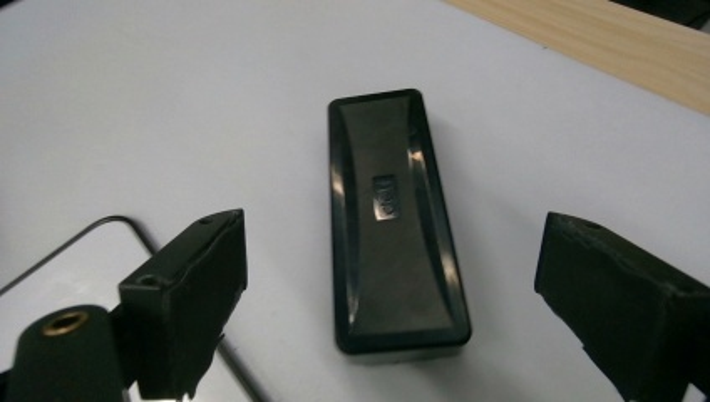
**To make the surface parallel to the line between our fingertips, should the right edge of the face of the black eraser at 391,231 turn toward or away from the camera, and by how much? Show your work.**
Normal (right, down, forward): x=-0.12, y=-0.46, z=-0.88
Line between the fingertips: x=1.00, y=0.01, z=0.01
Result: turn it away from the camera by 8°

